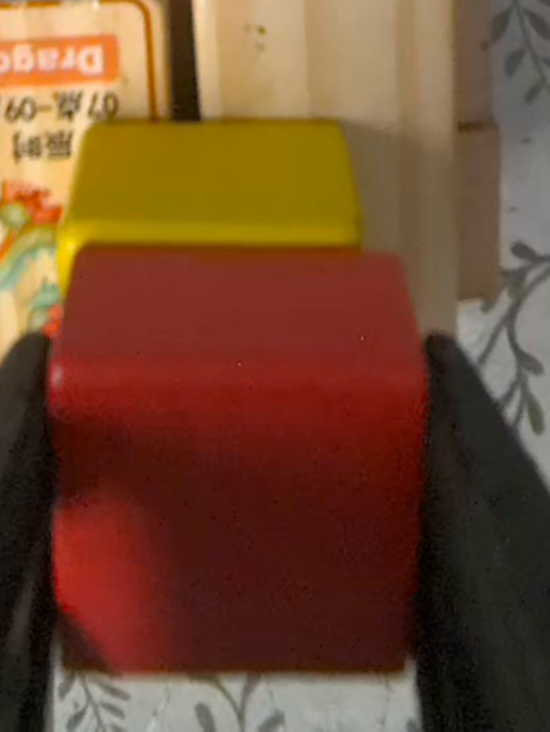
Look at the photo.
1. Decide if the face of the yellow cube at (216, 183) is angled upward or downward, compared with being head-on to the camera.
Up.
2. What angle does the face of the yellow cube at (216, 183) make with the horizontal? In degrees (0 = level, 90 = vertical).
86°.
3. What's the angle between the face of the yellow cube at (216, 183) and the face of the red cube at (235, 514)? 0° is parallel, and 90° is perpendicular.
85°.
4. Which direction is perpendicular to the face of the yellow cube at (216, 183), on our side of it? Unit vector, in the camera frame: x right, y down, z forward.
[0.01, -0.72, -0.69]
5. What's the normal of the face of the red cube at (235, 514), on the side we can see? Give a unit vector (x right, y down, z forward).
[0.01, 0.63, -0.78]
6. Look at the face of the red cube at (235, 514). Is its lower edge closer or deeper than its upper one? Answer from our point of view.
Deeper.
